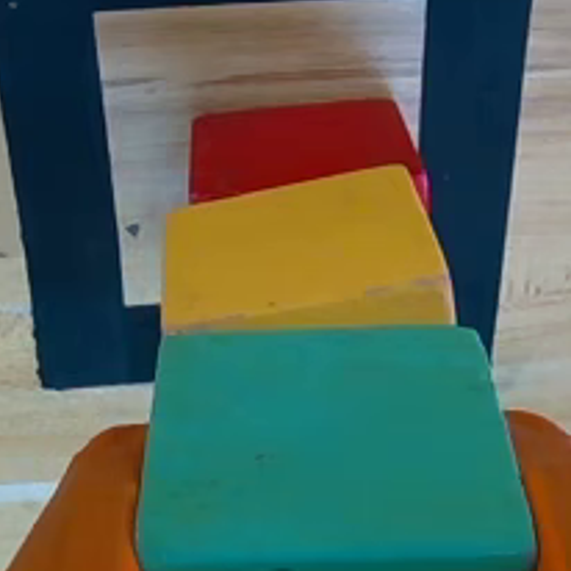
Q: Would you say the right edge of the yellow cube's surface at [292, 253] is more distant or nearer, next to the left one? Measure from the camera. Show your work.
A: Normal (right, down, forward): x=-0.17, y=-0.79, z=-0.59
Result: nearer
